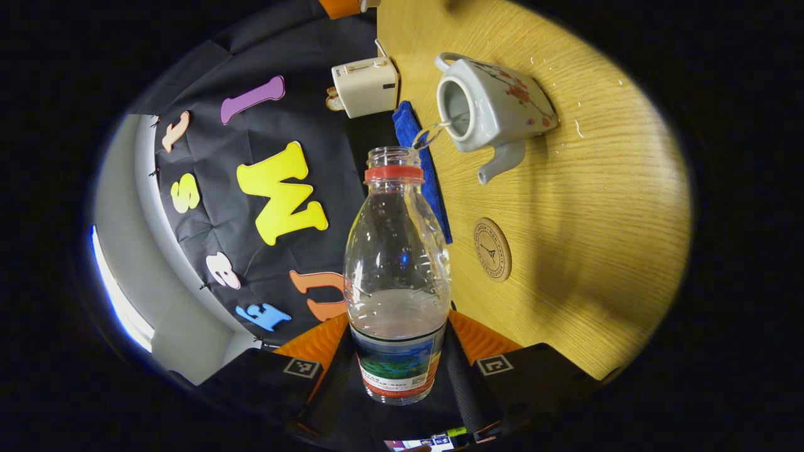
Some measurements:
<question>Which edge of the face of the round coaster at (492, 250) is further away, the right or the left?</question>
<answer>the left edge</answer>
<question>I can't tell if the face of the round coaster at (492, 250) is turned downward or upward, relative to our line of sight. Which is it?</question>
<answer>downward</answer>
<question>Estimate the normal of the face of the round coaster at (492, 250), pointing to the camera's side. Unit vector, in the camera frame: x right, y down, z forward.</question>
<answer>[-0.96, 0.28, -0.07]</answer>
